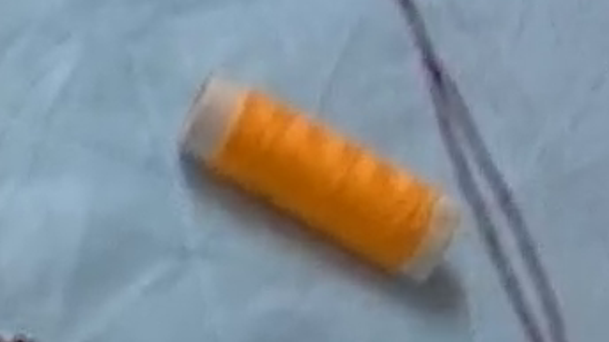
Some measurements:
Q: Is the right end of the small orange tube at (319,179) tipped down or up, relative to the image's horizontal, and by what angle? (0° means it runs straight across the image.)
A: 30° down
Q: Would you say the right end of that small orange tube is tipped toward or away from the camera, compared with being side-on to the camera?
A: away
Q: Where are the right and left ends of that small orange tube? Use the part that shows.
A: (443,253) and (192,107)
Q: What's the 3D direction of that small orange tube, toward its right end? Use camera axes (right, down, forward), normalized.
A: x=0.86, y=0.48, z=0.16
